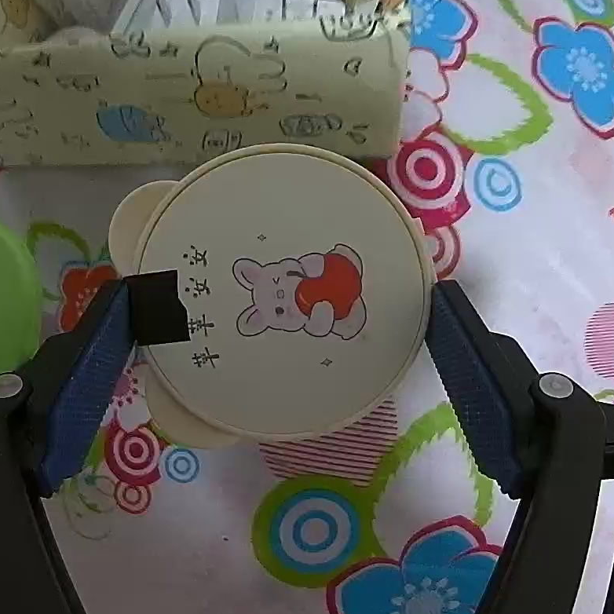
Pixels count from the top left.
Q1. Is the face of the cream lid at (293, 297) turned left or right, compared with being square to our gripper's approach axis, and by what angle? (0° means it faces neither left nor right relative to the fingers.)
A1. 0°

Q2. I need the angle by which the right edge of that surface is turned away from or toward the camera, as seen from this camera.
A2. Away by 2°

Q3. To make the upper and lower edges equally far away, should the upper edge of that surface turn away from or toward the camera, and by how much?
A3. Turn it away from the camera by 3°

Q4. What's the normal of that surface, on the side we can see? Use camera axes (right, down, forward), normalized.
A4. (0.06, 0.06, -1.00)

